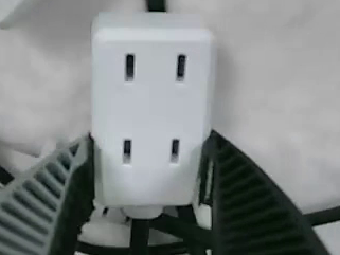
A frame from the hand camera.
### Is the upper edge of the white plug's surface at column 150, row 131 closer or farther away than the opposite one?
Closer.

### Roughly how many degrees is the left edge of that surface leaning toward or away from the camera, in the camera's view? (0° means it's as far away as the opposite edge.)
1° toward.

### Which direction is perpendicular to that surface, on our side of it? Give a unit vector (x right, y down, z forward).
(0.04, 0.48, -0.87)

